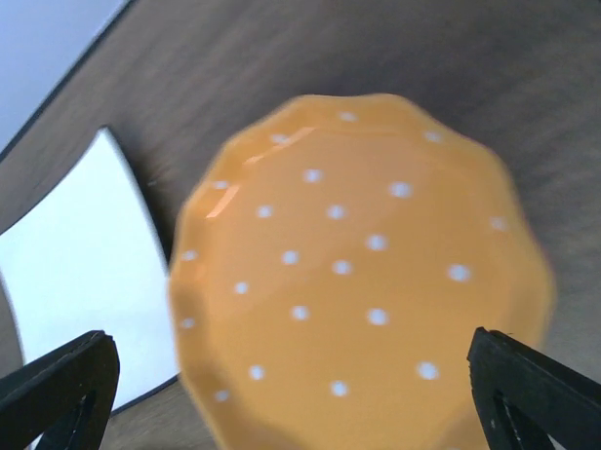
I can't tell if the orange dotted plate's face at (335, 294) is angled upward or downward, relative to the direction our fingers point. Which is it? up
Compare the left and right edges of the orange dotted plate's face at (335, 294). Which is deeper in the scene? left
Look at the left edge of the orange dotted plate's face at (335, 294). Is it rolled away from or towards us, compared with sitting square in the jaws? away
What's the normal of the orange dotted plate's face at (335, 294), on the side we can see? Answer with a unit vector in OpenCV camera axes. (-0.47, -0.08, -0.88)
